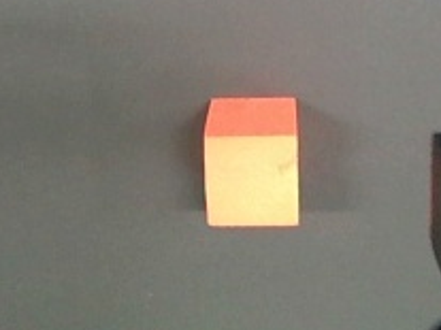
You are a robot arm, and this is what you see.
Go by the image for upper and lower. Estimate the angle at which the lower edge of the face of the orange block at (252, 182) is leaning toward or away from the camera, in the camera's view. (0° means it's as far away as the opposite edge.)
22 degrees away
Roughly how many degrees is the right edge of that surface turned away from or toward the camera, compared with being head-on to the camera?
1 degree toward
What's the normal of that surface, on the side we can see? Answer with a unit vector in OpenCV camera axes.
(-0.06, 0.36, -0.93)
